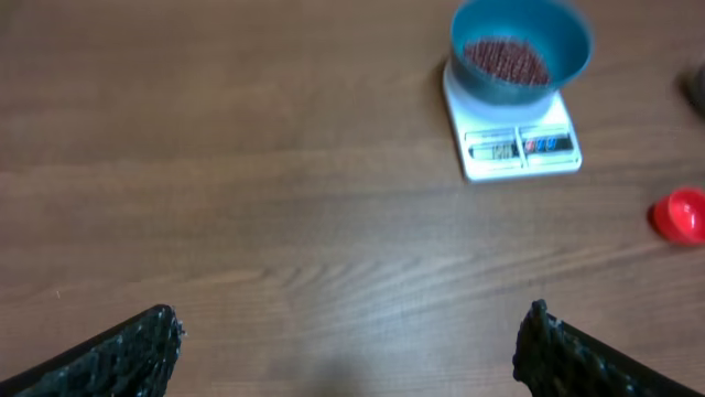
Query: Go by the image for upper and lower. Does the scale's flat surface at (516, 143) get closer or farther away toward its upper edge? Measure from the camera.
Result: farther away
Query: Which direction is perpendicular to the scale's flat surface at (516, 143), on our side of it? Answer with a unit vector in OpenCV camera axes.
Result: x=-0.01, y=-0.30, z=-0.95
